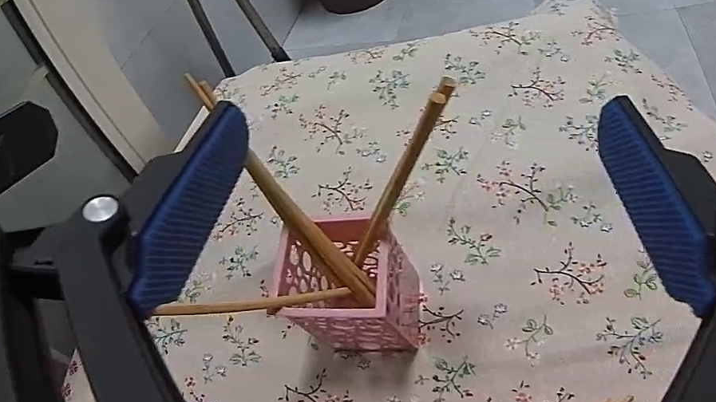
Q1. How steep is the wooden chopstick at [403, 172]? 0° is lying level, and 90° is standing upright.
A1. 56°

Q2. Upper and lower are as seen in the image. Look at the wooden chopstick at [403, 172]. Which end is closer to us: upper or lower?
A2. upper

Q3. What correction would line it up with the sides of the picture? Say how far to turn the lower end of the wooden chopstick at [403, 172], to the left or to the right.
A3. turn it right by 26°

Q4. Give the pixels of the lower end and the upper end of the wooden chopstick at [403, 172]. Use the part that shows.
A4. [356, 265] and [448, 77]

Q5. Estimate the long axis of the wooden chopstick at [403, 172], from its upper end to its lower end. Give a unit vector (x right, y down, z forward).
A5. [-0.26, 0.61, 0.75]

